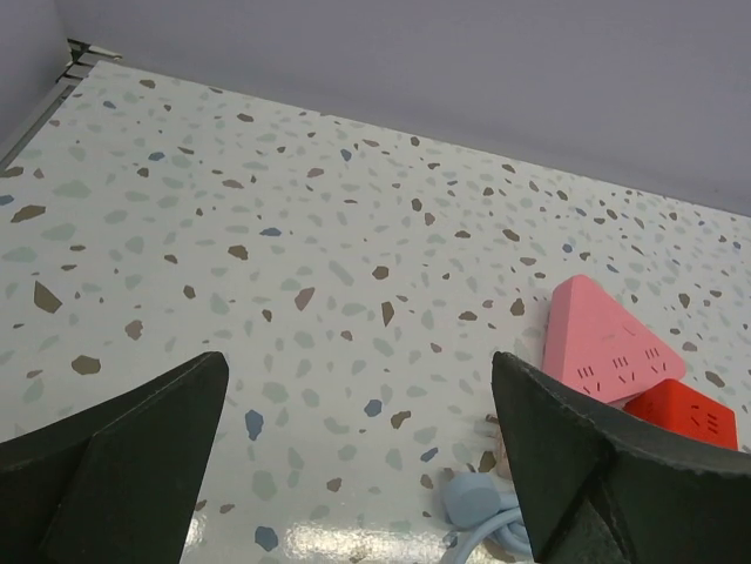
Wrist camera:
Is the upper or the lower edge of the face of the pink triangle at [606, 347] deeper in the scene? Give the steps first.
Normal (right, down, forward): [0.29, -0.44, -0.85]
Result: upper

